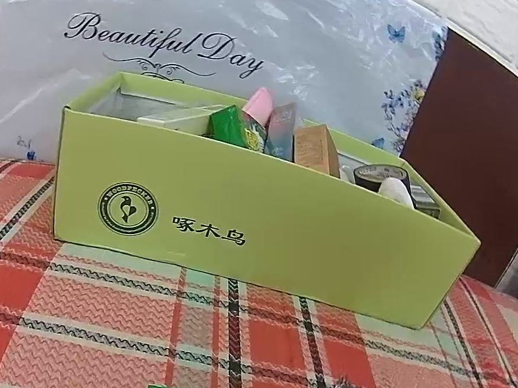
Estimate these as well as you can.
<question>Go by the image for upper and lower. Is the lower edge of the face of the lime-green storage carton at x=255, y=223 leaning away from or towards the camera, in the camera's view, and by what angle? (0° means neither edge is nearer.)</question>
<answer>29° away from the camera</answer>
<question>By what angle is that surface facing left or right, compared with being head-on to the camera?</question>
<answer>3° right</answer>
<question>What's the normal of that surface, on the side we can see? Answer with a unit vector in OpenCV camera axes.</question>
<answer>(0.06, 0.42, -0.91)</answer>
